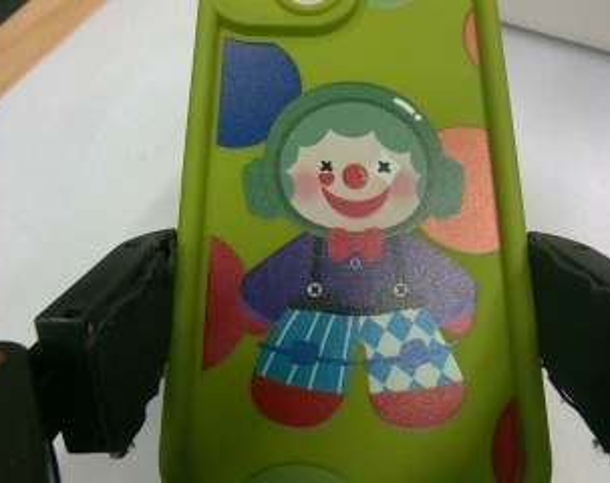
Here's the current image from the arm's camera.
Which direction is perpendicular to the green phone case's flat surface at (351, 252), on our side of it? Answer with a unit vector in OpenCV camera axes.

(-0.01, -0.24, -0.97)

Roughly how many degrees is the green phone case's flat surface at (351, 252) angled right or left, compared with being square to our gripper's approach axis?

0 degrees

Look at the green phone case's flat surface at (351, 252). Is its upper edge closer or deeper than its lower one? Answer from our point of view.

deeper

